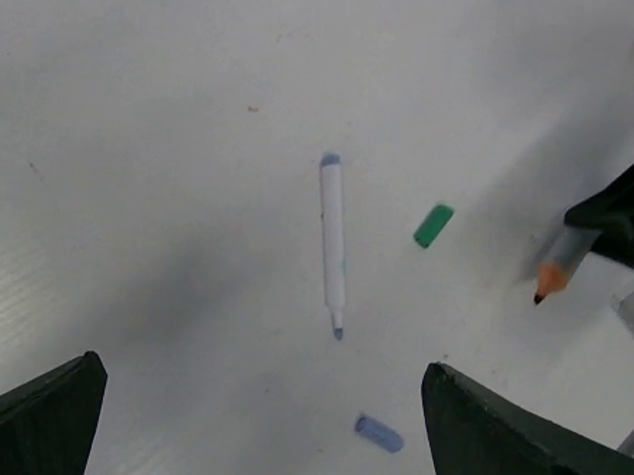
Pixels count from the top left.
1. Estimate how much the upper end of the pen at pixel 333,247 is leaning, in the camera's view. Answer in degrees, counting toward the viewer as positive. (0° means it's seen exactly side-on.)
-6
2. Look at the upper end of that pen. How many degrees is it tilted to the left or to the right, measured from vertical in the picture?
2° left
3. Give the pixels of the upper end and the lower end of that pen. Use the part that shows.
330,152 and 336,339
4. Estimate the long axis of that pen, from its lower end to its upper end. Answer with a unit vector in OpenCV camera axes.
[-0.04, -0.99, 0.13]
